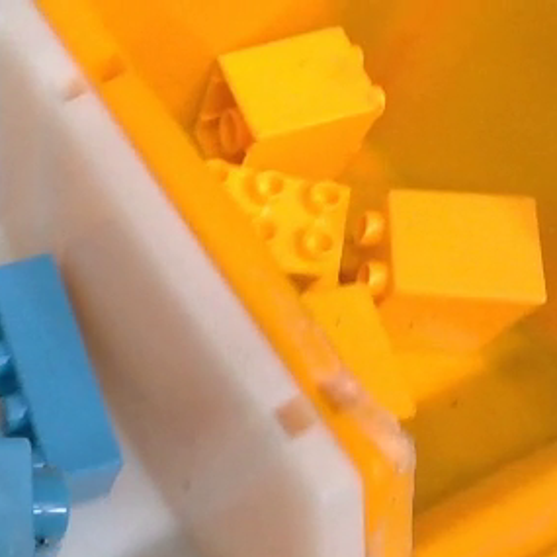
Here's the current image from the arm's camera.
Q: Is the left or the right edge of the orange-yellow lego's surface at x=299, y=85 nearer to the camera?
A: Left
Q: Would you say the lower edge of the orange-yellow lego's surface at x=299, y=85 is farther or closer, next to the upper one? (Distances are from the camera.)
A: Closer
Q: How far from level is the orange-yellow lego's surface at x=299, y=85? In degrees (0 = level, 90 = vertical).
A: 2 degrees
